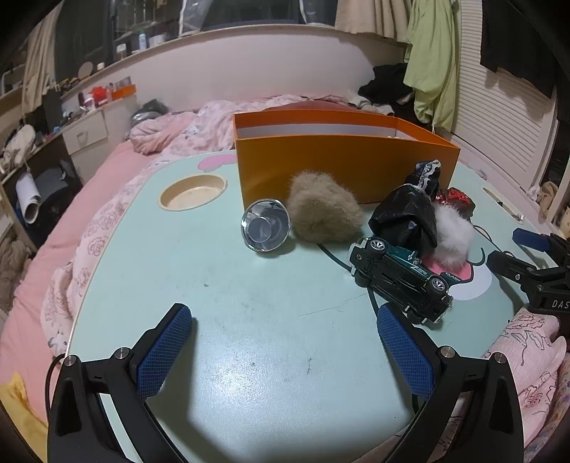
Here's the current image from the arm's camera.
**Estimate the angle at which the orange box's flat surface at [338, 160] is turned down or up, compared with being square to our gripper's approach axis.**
down by 30°

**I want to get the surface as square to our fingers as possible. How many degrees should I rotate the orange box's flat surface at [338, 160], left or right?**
turn it left by 14°

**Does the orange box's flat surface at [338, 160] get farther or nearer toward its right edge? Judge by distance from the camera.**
farther

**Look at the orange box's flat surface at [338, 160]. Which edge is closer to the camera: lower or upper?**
the upper edge

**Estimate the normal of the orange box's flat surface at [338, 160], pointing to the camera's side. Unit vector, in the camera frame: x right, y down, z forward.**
x=0.22, y=0.66, z=-0.72

